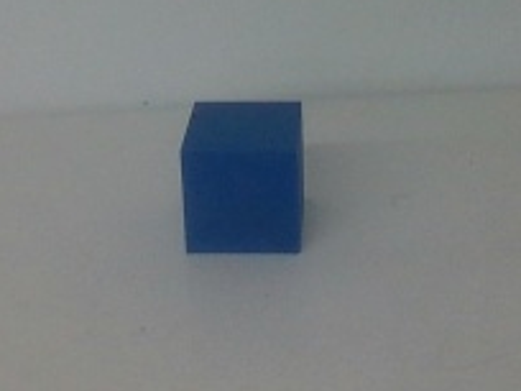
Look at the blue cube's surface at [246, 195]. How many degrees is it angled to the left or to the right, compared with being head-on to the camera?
4 deg to the left
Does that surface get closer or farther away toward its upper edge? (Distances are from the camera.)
closer
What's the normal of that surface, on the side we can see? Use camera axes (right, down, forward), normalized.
x=-0.05, y=0.56, z=-0.82
